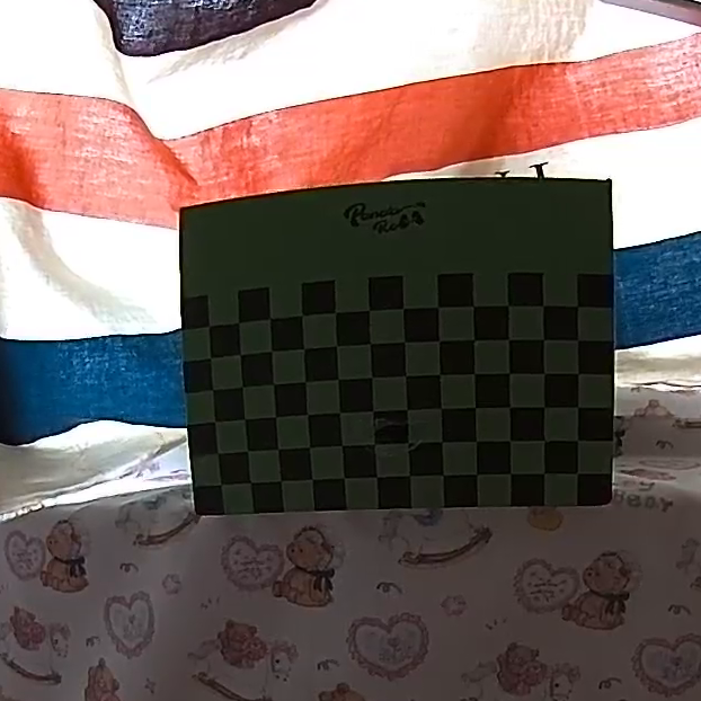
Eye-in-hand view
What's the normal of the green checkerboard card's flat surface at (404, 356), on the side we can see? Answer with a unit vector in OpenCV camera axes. [-0.18, 0.01, -0.98]
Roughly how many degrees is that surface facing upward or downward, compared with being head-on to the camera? Down by 1°
